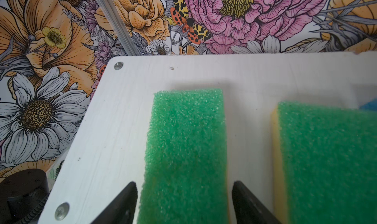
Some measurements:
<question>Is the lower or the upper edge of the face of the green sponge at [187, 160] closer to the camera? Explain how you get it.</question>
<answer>Normal (right, down, forward): x=-0.08, y=-0.48, z=-0.87
Result: lower</answer>
